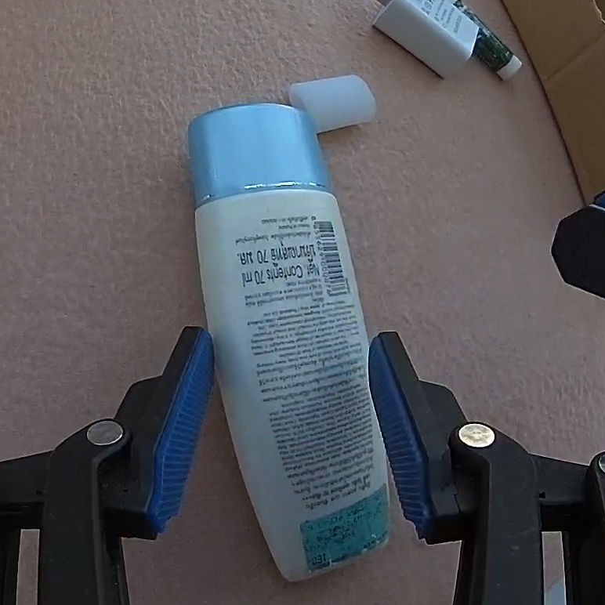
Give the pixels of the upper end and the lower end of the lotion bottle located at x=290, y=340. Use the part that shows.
x=242, y=104 and x=341, y=572
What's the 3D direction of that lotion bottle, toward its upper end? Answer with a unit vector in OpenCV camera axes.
(-0.21, -0.98, 0.02)
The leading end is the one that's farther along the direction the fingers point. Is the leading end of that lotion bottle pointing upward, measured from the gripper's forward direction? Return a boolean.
true
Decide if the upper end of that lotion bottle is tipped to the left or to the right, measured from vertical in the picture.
left
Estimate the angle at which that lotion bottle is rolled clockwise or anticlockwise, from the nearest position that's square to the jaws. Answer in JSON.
{"direction": "anticlockwise", "degrees": 13}
